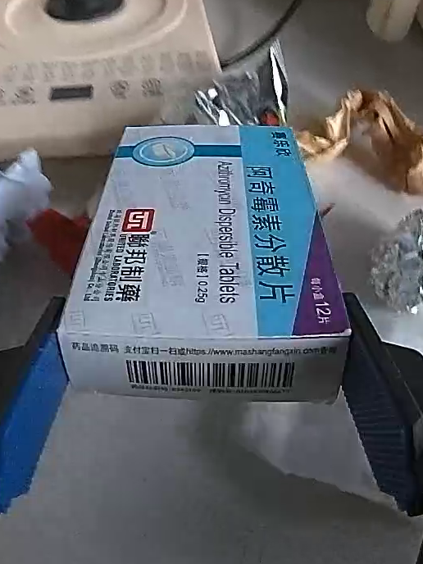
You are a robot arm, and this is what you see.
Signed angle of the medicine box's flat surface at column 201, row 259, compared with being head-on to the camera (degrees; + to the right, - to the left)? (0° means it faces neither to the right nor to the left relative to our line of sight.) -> 0
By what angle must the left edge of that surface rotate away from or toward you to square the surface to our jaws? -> Turn it toward me by 1°
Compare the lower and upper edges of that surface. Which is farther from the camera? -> Upper
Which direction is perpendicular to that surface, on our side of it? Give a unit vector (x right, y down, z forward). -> x=0.01, y=-0.72, z=-0.70
